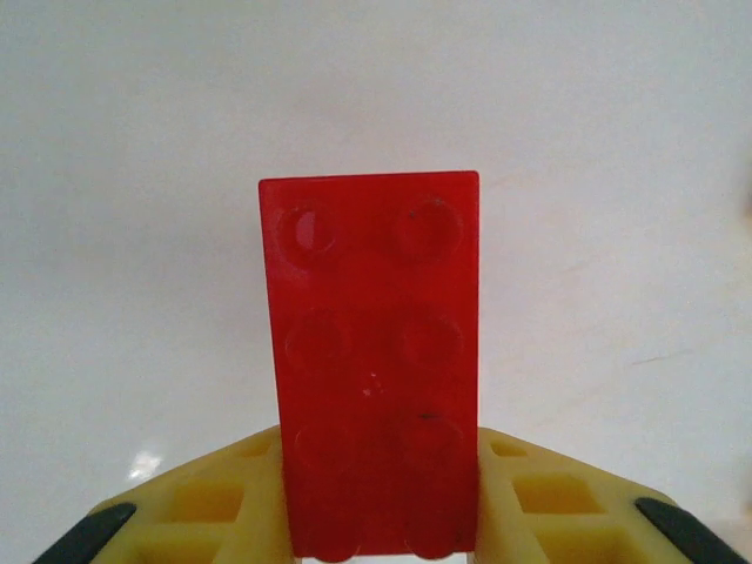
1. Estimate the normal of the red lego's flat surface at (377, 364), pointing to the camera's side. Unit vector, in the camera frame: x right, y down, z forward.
x=0.03, y=0.15, z=-0.99
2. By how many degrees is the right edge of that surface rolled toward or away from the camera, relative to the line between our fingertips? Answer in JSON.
{"direction": "away", "degrees": 2}
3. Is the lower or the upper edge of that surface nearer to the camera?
Upper
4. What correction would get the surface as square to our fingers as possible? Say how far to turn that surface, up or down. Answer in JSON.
{"turn": "down", "degrees": 17}
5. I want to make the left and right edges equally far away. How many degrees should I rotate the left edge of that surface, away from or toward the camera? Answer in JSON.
{"turn": "away", "degrees": 2}
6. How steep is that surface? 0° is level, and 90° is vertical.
9°
